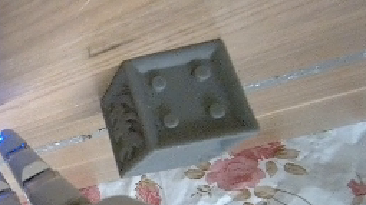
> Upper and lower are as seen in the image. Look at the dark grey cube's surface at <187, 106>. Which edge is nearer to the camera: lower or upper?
the lower edge
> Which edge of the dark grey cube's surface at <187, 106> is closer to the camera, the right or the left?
the left edge
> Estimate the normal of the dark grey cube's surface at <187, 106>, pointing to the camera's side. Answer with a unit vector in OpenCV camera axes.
x=0.37, y=-0.45, z=-0.81
